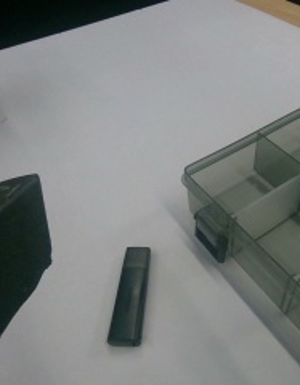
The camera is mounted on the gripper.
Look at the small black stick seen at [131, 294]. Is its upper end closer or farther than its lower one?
farther

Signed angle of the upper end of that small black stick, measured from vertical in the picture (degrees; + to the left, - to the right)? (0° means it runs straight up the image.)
-10

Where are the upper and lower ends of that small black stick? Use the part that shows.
[140, 246] and [122, 347]

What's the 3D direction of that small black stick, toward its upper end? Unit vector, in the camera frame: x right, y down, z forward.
x=0.14, y=-0.74, z=0.65

